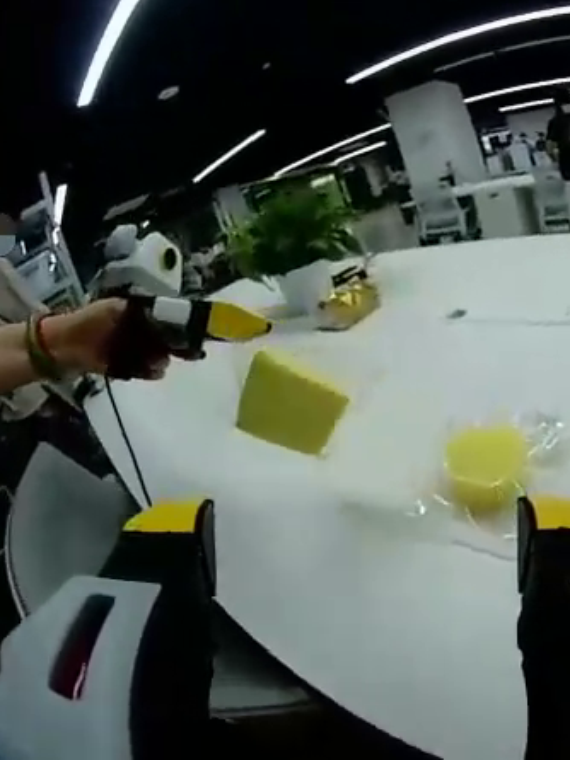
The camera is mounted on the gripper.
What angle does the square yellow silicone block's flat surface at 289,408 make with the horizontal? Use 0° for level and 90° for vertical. 64°
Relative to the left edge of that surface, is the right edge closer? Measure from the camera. yes
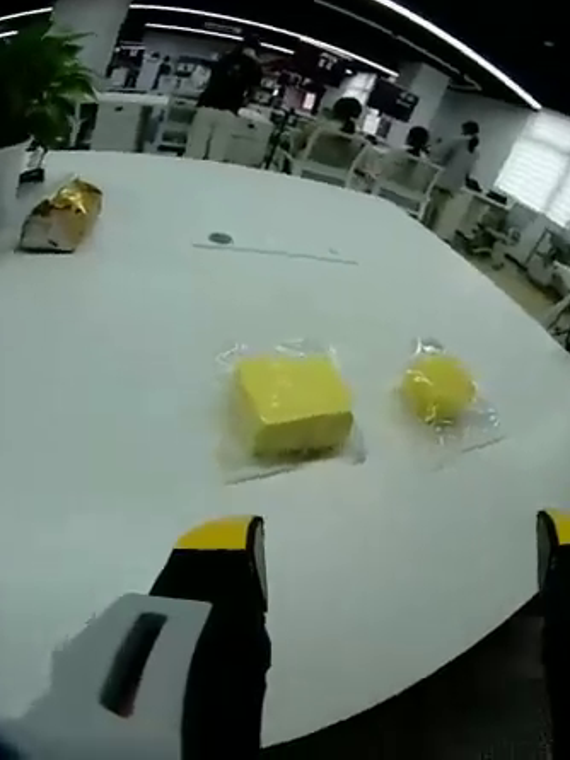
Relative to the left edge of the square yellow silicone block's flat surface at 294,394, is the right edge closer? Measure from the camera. no
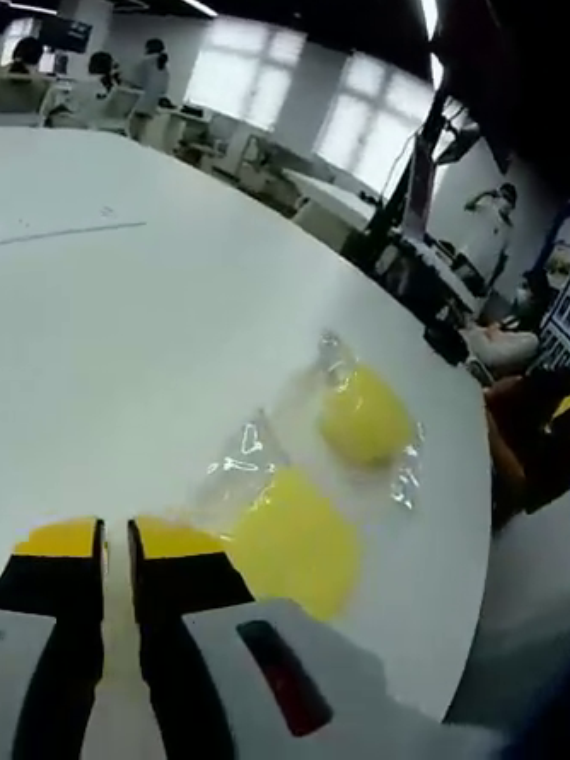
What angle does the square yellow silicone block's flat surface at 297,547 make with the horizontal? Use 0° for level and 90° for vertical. 1°
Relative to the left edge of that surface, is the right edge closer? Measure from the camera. no
